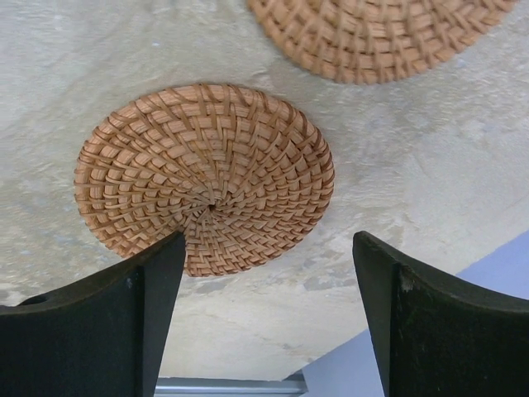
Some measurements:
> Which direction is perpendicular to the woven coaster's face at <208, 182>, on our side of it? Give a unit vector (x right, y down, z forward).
(0.17, 0.64, -0.75)
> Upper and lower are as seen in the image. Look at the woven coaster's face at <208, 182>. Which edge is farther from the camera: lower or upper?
lower
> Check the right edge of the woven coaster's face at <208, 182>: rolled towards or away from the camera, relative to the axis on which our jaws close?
away
